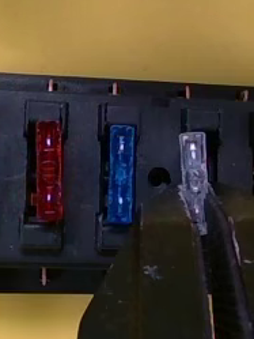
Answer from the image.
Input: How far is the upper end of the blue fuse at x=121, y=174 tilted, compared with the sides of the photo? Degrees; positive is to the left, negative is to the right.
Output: -3
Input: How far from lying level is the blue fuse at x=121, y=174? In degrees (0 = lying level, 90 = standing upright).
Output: 2 degrees
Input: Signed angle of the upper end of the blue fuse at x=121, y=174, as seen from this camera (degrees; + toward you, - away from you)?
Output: -3
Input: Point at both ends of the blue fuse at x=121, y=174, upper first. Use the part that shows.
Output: x=123, y=124 and x=119, y=225
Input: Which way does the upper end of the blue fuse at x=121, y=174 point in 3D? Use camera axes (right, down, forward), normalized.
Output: (0.04, -1.00, 0.06)
